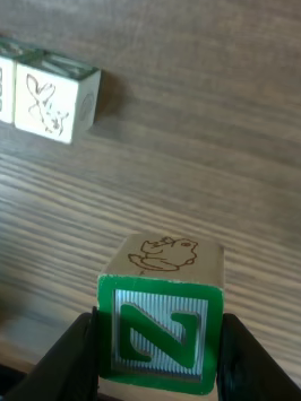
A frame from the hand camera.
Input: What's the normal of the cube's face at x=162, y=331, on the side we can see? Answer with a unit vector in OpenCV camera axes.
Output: [-0.14, 0.25, -0.96]
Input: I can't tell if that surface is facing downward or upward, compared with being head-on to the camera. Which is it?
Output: down
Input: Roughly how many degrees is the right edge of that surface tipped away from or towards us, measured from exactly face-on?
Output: 7 deg towards
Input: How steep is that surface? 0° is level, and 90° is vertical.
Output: 18 deg
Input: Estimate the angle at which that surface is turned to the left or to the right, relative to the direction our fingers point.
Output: 6 deg left
